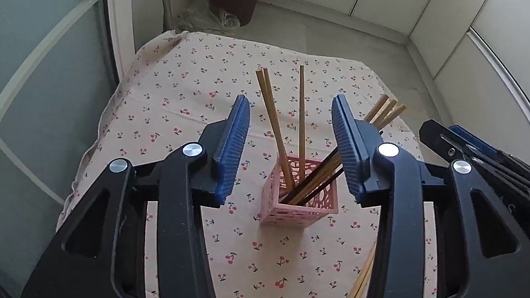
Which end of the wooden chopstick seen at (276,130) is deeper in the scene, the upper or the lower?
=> the lower end
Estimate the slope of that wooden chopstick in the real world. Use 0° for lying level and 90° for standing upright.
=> 51°
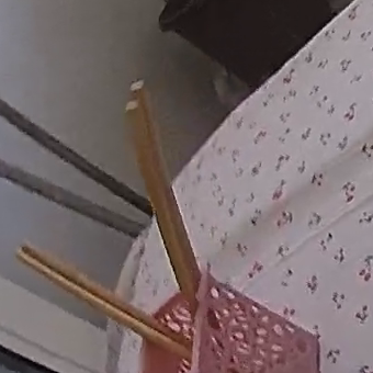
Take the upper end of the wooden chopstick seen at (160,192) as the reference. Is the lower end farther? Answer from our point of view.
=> yep
